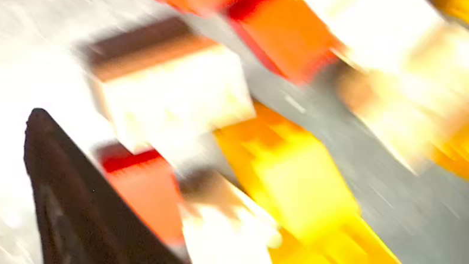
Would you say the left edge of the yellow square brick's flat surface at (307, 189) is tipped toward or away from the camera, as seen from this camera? toward
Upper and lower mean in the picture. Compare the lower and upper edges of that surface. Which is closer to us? upper
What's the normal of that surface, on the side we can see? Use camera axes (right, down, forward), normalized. (0.54, 0.41, -0.73)
